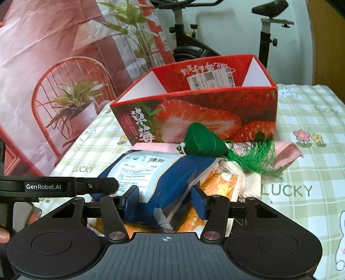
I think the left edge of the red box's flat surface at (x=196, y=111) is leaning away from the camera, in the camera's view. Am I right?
yes

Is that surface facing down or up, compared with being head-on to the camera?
down

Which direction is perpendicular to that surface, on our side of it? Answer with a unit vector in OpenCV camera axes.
x=-0.30, y=0.66, z=-0.69

